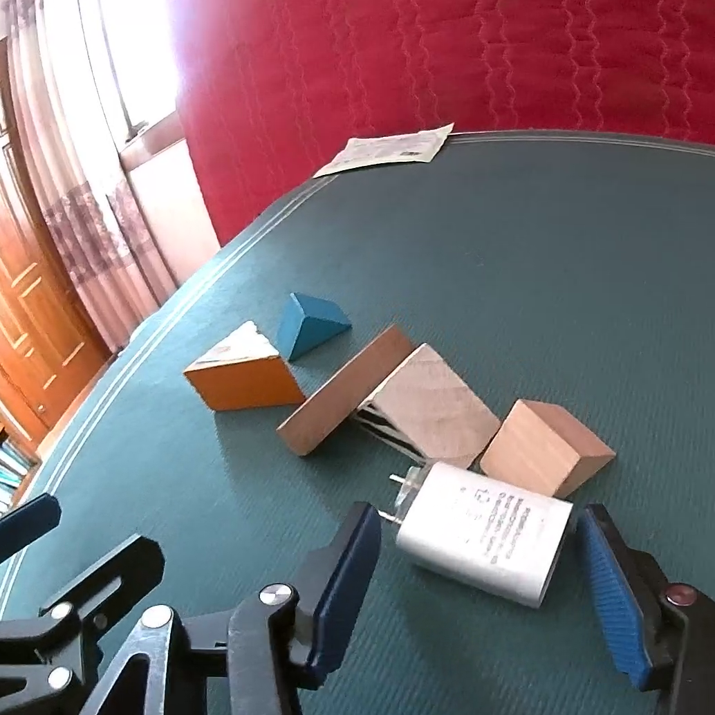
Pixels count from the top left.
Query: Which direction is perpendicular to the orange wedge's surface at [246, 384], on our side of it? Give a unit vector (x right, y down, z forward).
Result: (-0.22, 0.67, -0.71)
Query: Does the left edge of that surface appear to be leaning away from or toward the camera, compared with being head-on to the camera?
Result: Away
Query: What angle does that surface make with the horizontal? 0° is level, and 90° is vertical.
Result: 88 deg
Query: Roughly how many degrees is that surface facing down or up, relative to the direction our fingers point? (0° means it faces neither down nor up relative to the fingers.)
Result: 33 deg down
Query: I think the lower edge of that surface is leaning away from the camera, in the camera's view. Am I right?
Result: Yes
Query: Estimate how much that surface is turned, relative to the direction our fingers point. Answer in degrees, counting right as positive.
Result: -2
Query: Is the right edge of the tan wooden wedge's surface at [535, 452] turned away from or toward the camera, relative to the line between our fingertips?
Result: Toward
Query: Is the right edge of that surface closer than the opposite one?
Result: Yes
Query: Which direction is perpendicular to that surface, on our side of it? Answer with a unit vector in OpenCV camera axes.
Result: (-0.84, -0.16, -0.52)
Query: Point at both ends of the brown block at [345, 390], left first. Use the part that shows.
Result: [288, 449] and [405, 333]
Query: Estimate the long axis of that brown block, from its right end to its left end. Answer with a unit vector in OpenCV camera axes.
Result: (-0.69, 0.64, -0.33)
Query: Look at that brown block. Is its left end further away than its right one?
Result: No
